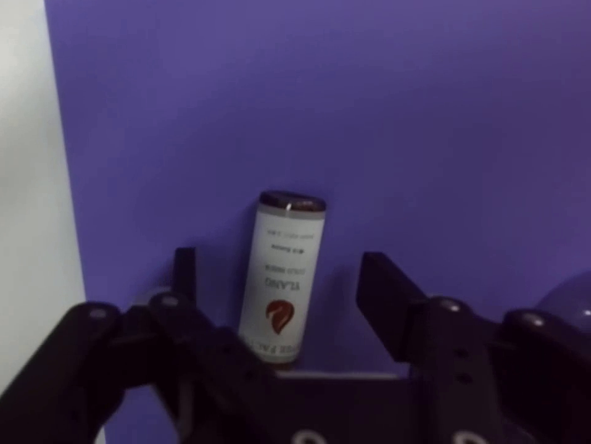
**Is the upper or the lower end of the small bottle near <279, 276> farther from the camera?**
The lower end.

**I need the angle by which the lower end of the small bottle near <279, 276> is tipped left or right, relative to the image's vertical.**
Left by 10°.

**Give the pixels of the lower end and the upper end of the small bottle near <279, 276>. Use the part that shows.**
<263, 362> and <294, 193>

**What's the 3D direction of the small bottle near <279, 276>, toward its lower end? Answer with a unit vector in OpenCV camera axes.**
[-0.18, 0.97, 0.17]

